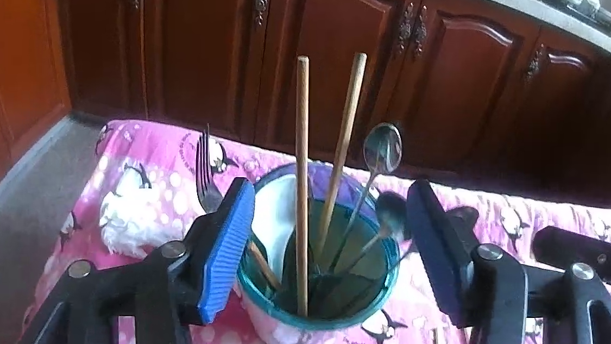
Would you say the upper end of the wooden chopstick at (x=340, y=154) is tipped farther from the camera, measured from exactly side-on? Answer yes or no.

no

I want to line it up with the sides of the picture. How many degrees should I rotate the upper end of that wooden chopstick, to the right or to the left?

turn it 13° left

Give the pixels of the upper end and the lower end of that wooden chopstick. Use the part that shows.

(x=362, y=53) and (x=317, y=255)

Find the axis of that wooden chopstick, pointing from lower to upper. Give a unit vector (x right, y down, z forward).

(0.19, -0.93, -0.30)

